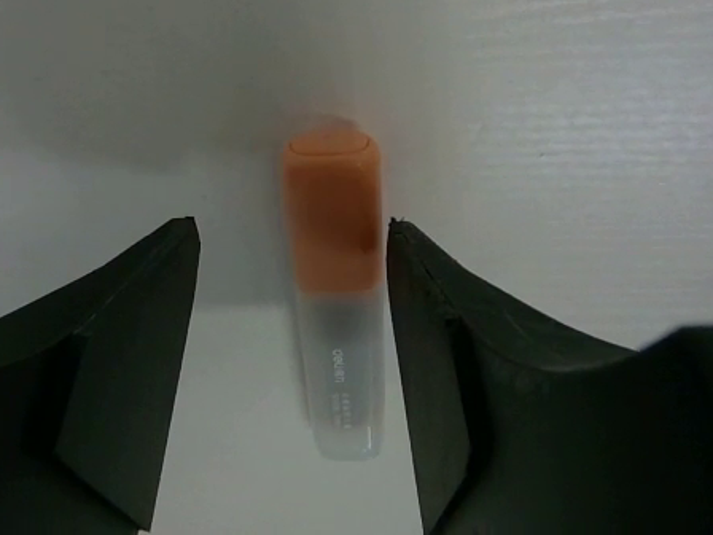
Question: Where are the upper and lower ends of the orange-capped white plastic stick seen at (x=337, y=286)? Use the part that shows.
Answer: (x=332, y=128) and (x=342, y=459)

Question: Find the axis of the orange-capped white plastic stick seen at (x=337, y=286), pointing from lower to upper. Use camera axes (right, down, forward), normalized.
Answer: [0.00, -0.70, -0.72]

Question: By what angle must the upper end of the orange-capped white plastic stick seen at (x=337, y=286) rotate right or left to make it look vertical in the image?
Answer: turn it right by 2 degrees

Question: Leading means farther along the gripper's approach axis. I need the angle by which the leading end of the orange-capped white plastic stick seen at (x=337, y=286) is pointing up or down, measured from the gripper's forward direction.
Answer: up by 75 degrees

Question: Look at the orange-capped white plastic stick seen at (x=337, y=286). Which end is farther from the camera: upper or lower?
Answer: lower

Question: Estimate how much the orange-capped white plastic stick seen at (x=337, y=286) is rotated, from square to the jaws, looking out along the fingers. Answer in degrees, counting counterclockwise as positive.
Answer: 2

